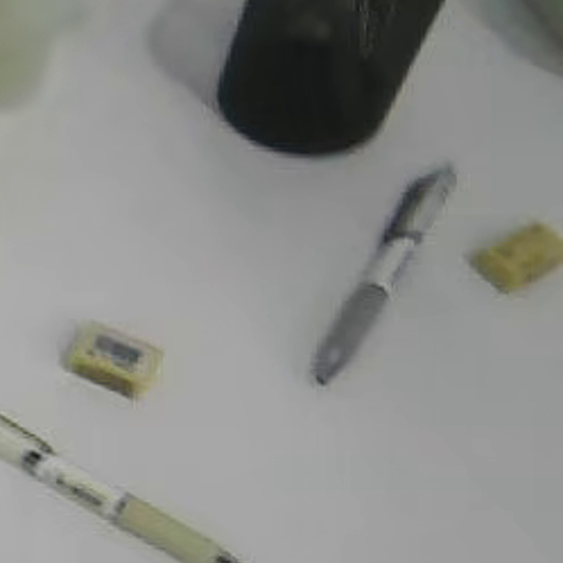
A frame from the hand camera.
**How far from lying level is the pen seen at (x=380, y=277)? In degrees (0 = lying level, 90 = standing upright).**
1°

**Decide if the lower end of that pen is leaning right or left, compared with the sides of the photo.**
left

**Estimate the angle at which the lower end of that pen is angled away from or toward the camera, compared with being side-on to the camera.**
toward by 46°

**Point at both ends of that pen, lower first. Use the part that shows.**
(x=321, y=384) and (x=442, y=163)

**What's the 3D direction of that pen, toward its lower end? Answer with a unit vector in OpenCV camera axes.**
[-0.34, 0.64, -0.69]

